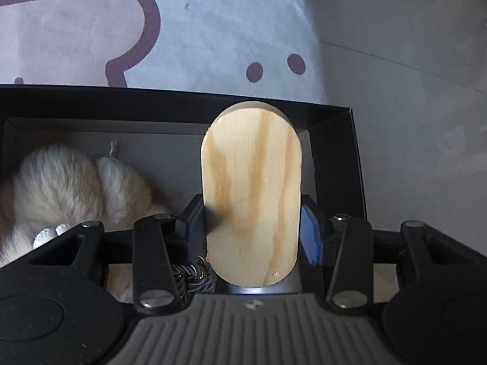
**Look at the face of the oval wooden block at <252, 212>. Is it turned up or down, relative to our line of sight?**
Down

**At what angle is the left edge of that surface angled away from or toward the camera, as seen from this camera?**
0 degrees

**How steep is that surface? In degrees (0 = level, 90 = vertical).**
33 degrees

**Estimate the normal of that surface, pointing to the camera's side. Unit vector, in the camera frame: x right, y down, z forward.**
[-0.02, 0.23, -0.97]

